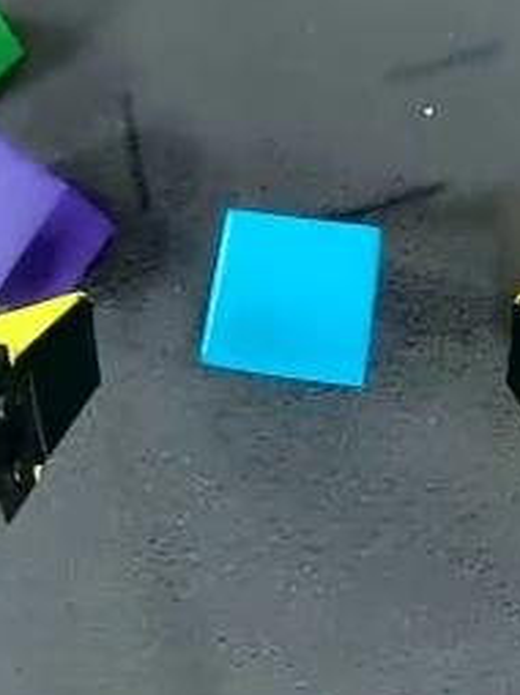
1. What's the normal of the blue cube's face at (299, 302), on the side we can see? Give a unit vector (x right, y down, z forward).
x=-0.11, y=-0.05, z=-0.99
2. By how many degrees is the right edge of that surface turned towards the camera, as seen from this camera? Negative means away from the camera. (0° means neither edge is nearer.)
3
